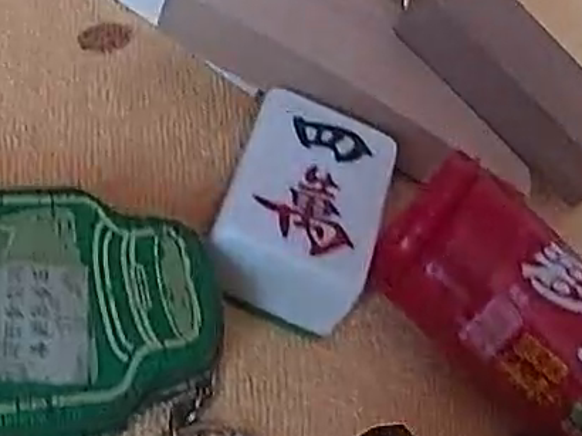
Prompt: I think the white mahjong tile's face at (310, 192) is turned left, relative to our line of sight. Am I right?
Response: no

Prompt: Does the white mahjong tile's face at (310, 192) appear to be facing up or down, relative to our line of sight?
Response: up

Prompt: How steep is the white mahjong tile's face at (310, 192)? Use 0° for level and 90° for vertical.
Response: 1°

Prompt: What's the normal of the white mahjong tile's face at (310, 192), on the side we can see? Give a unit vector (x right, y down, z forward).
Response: (0.34, -0.53, -0.78)

